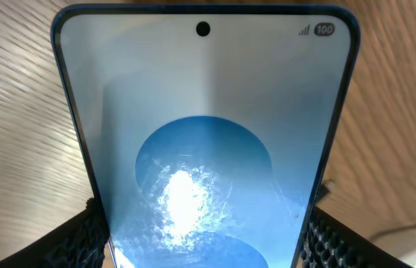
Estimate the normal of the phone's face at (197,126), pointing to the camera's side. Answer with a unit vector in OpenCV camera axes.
(0.00, 0.43, -0.90)
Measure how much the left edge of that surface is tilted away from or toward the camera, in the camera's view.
3° away
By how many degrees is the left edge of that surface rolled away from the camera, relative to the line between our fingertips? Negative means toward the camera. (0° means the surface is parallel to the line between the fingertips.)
1
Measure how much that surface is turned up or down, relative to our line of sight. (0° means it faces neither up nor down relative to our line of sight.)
24° down
